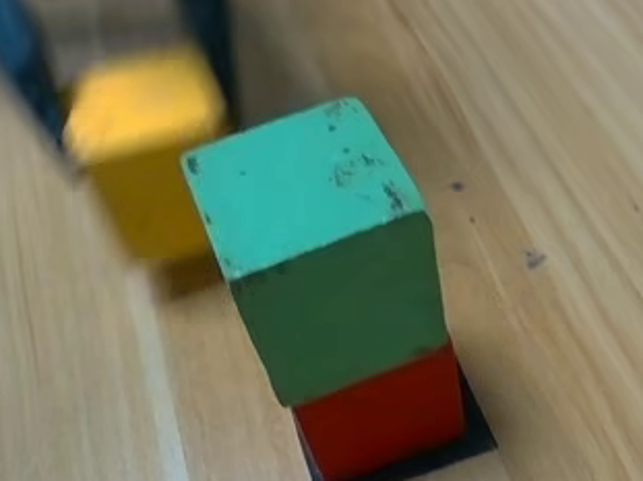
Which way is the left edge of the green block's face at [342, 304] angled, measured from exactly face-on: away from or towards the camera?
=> towards
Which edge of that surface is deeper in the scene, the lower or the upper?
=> lower
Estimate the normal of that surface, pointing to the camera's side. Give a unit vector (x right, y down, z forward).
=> x=0.29, y=0.58, z=-0.76
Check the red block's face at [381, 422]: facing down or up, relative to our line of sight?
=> down
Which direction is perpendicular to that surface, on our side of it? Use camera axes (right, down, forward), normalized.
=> x=0.25, y=0.59, z=-0.77
